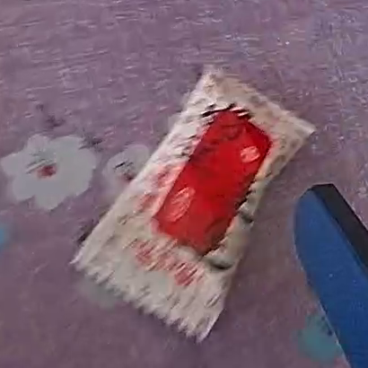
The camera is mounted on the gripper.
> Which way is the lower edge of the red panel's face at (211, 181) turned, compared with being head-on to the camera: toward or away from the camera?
toward the camera
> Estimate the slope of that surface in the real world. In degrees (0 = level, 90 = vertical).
1°
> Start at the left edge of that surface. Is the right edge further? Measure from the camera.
yes
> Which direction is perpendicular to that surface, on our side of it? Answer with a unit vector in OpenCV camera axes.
(0.23, -0.36, -0.90)
